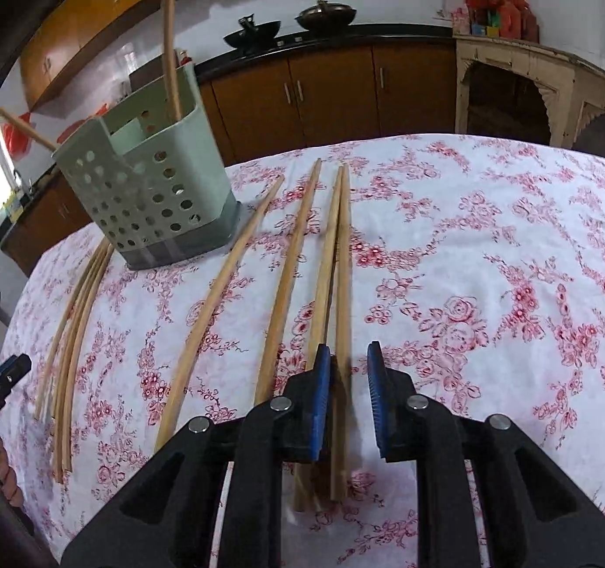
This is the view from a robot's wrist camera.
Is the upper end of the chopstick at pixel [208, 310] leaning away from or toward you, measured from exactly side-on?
away
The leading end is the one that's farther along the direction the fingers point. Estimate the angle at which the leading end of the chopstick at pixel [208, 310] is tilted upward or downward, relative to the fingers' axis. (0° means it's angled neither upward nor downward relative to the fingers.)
up by 39 degrees
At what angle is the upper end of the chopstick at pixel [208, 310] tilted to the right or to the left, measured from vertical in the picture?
right by 24 degrees
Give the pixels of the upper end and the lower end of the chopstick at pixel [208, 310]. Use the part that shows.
[282, 175] and [159, 452]
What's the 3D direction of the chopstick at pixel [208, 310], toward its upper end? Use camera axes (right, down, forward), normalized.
(0.26, -0.80, 0.54)
